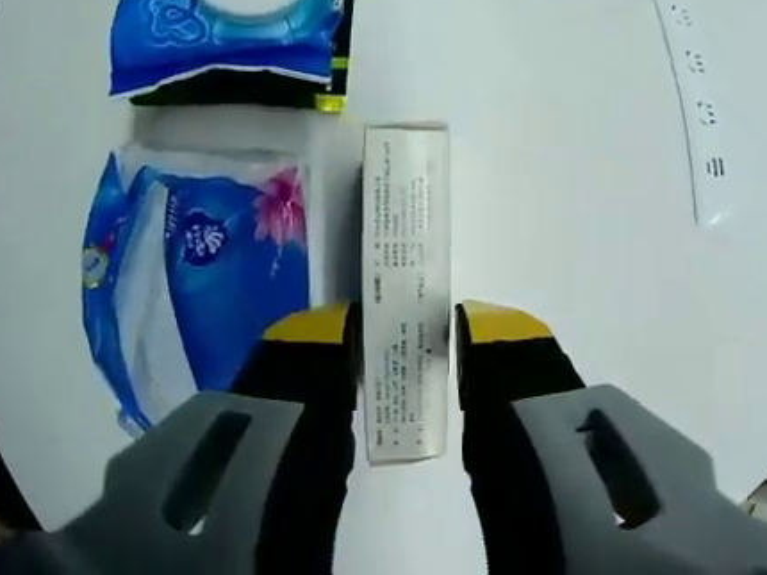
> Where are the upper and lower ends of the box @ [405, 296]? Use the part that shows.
[404, 125] and [407, 463]
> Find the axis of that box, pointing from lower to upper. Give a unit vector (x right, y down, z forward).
x=0.00, y=-1.00, z=-0.07
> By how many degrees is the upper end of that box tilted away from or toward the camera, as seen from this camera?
7 deg toward
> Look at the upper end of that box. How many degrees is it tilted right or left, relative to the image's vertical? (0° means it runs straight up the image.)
0 deg
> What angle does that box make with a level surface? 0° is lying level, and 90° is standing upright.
6 deg
